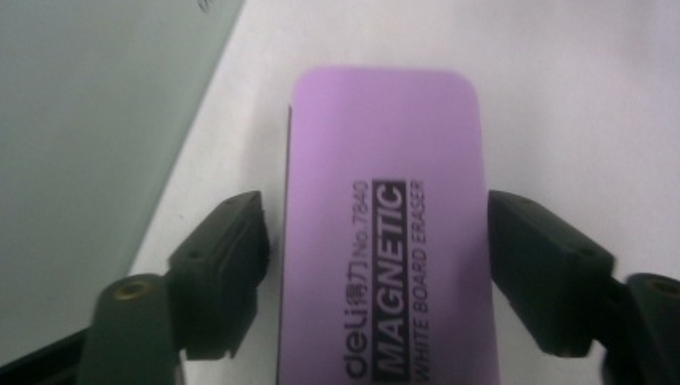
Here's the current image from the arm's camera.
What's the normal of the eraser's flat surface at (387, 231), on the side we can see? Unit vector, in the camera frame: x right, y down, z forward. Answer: [0.07, -0.23, -0.97]
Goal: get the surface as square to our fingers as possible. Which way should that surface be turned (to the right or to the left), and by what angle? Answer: turn it left by 4°
